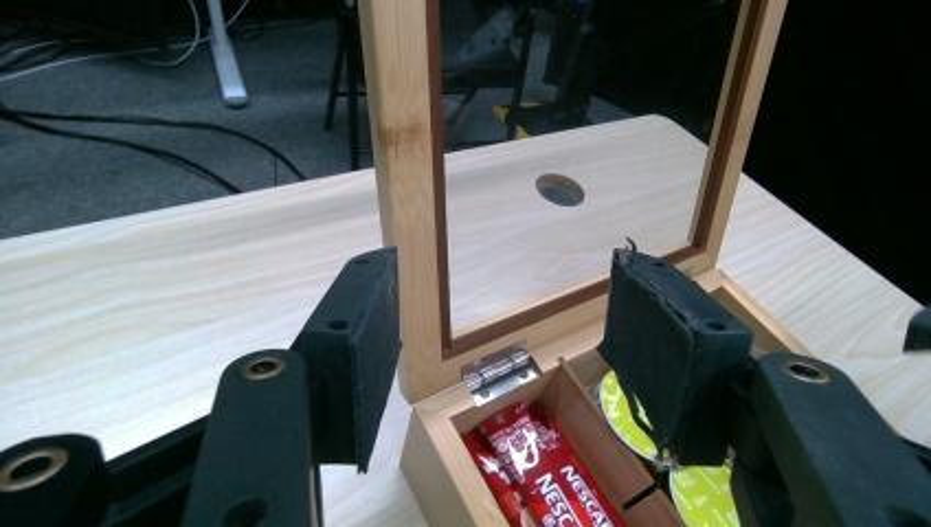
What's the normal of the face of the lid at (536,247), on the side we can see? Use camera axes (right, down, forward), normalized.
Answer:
[0.58, 0.33, -0.74]
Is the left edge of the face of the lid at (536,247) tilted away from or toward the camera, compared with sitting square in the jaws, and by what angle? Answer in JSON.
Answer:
{"direction": "toward", "degrees": 36}
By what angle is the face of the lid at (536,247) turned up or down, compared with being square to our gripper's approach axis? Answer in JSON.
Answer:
{"direction": "down", "degrees": 7}
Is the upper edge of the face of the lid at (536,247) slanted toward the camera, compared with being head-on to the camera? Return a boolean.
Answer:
true
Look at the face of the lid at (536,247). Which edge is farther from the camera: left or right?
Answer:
right
